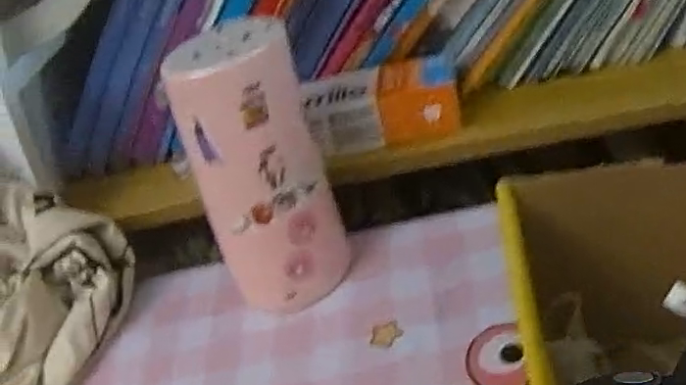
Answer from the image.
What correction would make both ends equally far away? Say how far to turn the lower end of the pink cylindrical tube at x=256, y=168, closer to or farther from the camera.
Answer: turn it closer to the camera by 25°
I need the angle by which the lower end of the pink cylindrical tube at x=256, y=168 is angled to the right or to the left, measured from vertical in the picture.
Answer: right by 18°
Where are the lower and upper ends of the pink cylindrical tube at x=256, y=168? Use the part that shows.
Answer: x=309, y=307 and x=216, y=26
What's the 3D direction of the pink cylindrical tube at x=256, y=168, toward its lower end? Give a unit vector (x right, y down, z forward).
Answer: [0.27, 0.84, 0.47]
